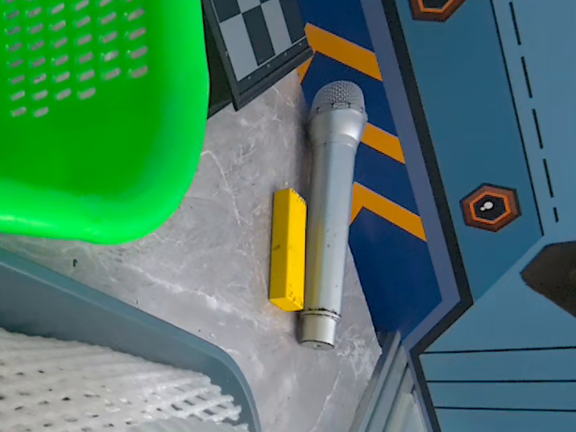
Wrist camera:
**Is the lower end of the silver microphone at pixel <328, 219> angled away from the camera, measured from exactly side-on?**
No

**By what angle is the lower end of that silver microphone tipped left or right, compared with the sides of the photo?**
5 deg left

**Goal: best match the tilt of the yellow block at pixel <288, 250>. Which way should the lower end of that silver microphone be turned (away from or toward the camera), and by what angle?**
Turn it 2 deg away from the camera

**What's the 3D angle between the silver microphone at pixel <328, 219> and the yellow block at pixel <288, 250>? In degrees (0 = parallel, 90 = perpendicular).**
4 deg

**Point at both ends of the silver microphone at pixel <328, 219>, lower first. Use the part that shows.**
<318, 348> and <340, 81>

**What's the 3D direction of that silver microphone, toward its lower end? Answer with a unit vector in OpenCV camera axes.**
[-0.07, 0.89, -0.45]

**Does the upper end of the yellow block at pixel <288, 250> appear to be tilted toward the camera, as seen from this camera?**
No

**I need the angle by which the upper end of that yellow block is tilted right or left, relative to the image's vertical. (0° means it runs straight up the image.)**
2 deg right

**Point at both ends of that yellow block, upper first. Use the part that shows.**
<290, 188> and <286, 311>

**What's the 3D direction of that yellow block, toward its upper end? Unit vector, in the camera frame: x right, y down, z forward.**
[0.00, -0.90, 0.43]

